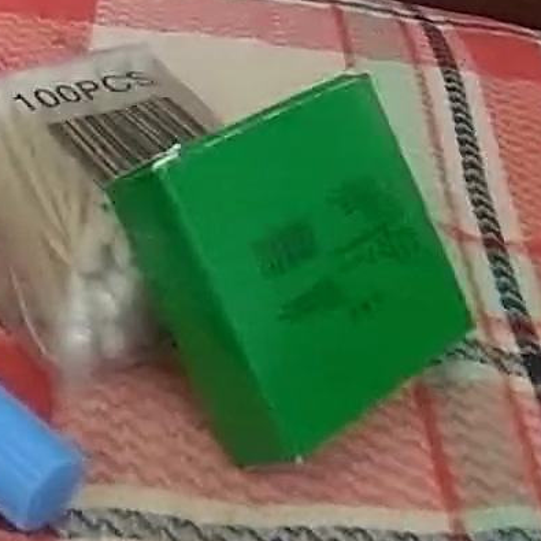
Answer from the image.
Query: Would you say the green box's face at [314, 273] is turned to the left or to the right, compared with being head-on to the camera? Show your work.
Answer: Normal (right, down, forward): [0.59, -0.16, -0.79]
Result: To the right
